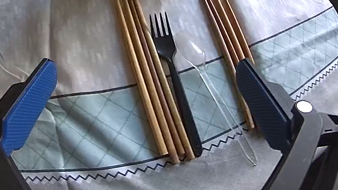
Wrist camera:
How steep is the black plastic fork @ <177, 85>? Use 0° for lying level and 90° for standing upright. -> 0°
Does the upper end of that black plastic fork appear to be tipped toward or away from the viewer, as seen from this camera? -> Away
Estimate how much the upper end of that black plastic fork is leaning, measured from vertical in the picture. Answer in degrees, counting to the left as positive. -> 17
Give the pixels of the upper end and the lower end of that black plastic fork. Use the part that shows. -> <155, 13> and <199, 156>
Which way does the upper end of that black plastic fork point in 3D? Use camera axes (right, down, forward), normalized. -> (-0.28, -0.95, 0.12)
